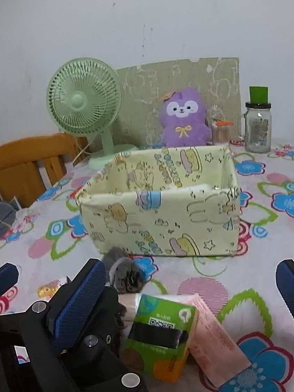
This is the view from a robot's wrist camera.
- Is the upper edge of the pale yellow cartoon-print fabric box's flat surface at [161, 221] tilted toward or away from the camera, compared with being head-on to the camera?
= toward
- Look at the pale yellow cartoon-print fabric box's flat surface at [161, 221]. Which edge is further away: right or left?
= left
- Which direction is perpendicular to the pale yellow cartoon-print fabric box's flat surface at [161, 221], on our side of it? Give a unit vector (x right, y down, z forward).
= x=-0.22, y=0.52, z=-0.82
